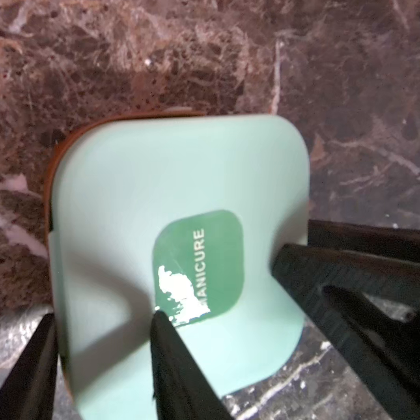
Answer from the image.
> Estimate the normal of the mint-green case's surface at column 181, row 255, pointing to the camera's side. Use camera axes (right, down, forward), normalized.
[0.64, 0.20, -0.74]
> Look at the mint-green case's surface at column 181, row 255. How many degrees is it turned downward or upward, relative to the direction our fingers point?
upward by 21 deg
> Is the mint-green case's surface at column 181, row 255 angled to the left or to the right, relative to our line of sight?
to the right
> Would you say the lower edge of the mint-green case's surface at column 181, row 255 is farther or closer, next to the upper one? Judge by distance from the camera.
farther
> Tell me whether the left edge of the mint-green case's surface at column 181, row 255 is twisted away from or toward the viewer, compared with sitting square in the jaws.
toward the viewer
